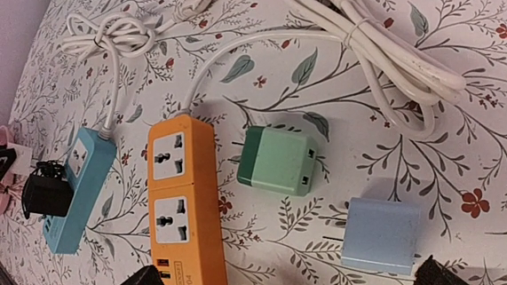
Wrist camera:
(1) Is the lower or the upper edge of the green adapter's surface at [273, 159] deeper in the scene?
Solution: the upper edge
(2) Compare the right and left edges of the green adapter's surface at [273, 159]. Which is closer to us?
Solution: the right edge
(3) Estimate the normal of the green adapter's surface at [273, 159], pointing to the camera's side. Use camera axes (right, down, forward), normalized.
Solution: [-0.44, -0.21, -0.88]
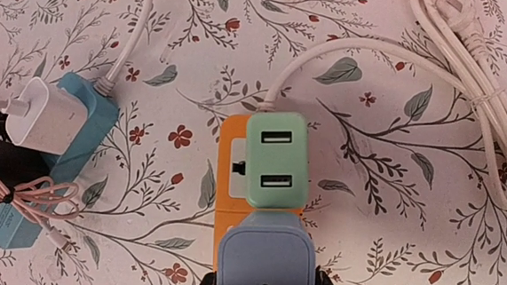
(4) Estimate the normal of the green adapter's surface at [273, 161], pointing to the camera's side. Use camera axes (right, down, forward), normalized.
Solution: [-0.13, -0.18, -0.98]
